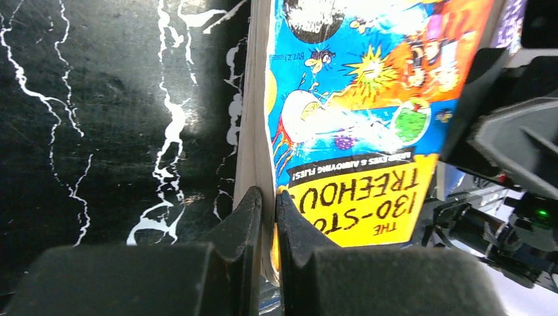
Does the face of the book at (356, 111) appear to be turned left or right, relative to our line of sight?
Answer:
right
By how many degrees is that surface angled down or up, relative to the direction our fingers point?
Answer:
up by 29°
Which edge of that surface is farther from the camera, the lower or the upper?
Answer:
lower
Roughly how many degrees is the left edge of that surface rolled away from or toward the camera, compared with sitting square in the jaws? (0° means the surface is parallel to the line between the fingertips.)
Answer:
toward by 19°
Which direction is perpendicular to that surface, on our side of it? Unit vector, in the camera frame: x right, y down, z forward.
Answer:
x=0.34, y=0.33, z=-0.88
